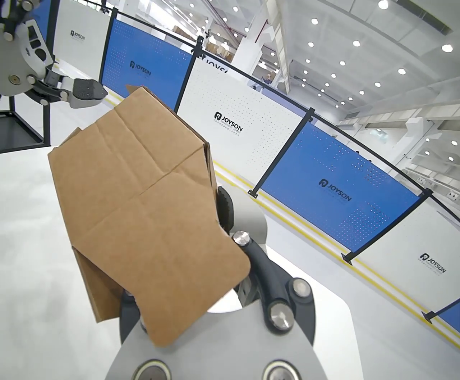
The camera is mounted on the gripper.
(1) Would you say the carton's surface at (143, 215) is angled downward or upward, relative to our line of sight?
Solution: Up.
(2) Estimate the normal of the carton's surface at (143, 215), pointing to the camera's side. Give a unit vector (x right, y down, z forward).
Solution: [-0.06, -0.43, -0.90]
